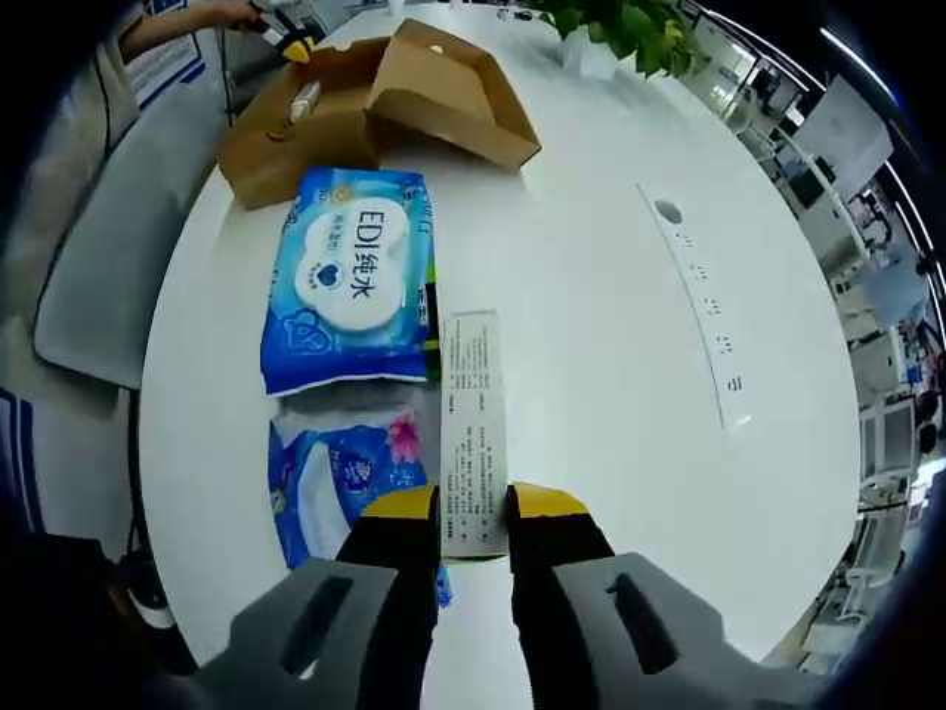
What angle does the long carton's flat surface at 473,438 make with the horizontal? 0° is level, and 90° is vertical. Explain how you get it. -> Normal (right, down, forward): (-0.05, -0.53, -0.85)
Up: (0.08, -0.30, -0.95)
Result: 16 degrees
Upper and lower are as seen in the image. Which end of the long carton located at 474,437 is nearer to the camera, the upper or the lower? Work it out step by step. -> Ends: lower 474,562; upper 475,311
Axis, upper to lower (right, down, forward): (-0.01, 0.84, -0.53)
Result: lower
